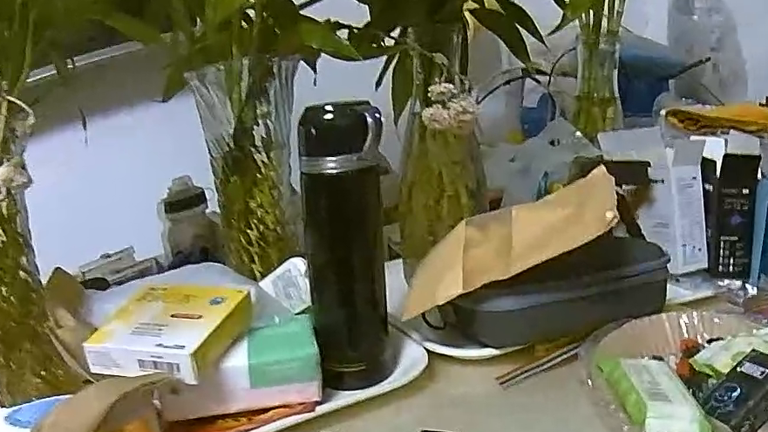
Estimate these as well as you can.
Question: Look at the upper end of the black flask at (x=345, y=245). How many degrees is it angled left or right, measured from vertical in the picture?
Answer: left by 4°

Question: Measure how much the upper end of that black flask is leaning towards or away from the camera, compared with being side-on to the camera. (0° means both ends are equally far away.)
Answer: towards by 16°

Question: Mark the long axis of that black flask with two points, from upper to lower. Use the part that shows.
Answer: (x=337, y=100) and (x=359, y=391)

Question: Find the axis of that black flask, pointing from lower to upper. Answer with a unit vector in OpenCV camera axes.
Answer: (-0.06, -0.97, -0.22)

